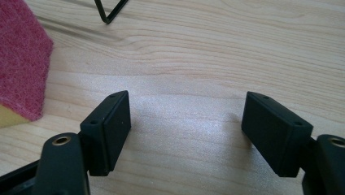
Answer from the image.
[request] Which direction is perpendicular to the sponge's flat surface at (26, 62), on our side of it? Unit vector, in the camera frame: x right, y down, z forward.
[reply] [0.98, -0.15, 0.11]
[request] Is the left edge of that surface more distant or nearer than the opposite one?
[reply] Nearer
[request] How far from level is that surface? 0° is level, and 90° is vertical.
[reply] 89°
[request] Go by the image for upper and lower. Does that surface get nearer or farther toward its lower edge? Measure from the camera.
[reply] Nearer
